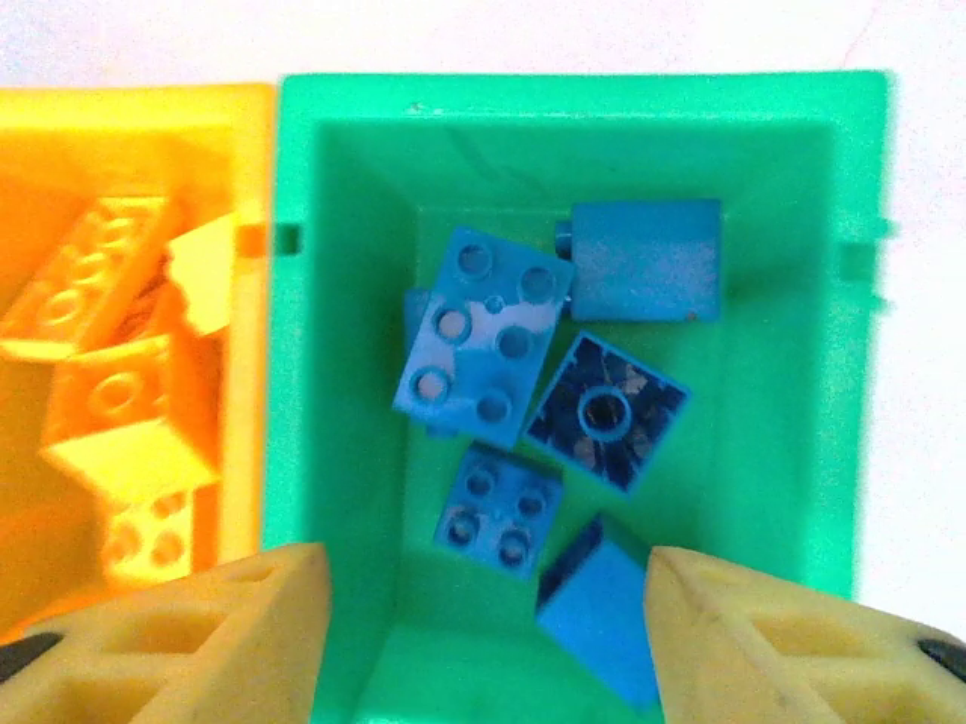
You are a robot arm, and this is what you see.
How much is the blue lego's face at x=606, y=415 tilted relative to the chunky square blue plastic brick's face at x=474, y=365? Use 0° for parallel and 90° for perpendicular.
6°
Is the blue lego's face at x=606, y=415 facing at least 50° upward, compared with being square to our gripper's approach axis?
Nope
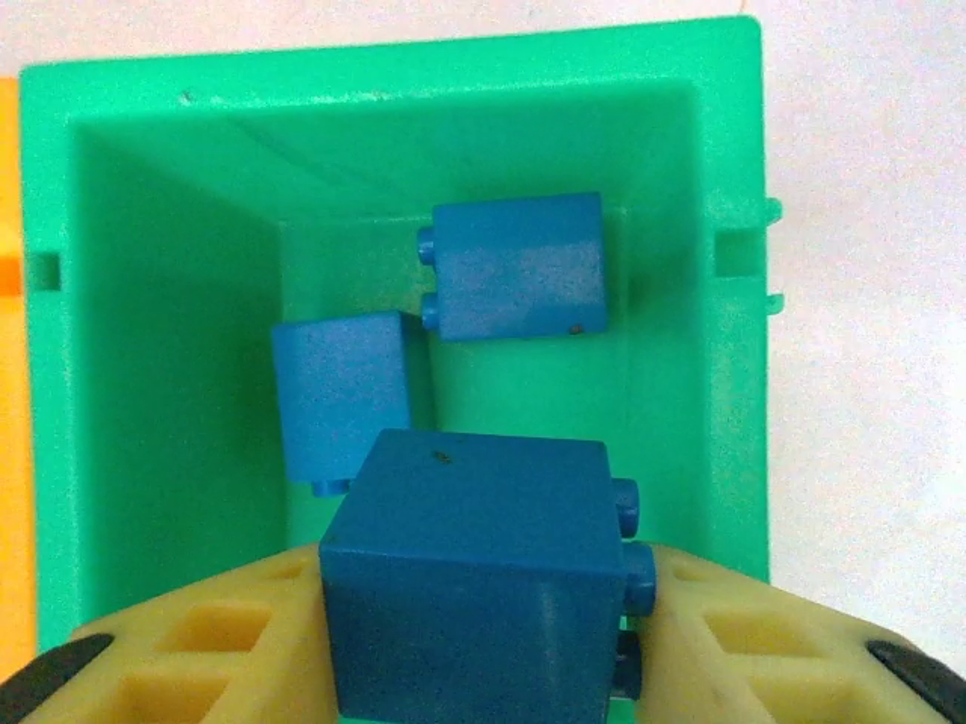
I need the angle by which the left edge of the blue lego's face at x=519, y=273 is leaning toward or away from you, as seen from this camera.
Away by 3°
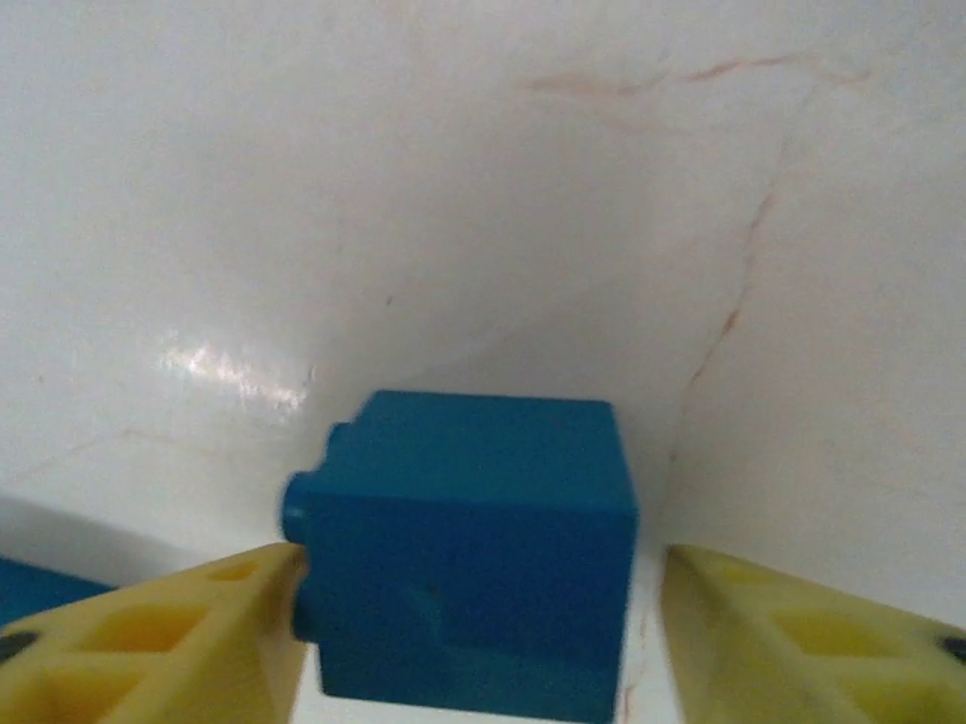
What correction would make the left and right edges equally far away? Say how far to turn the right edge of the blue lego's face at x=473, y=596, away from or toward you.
Turn it away from me by 9°
